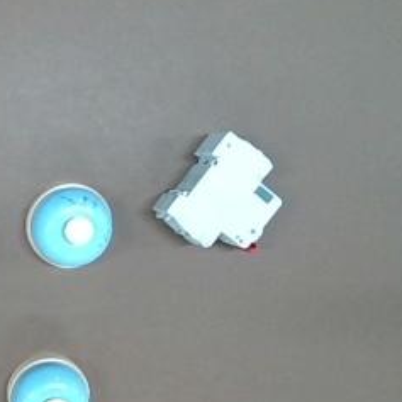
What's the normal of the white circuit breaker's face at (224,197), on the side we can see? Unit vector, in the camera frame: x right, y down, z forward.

x=0.36, y=0.07, z=-0.93

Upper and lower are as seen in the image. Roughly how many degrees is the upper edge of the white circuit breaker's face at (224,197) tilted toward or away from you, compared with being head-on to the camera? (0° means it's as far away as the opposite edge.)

Toward by 4°.

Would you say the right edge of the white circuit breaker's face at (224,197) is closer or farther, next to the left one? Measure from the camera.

Farther.

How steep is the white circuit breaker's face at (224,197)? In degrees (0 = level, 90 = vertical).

1°.

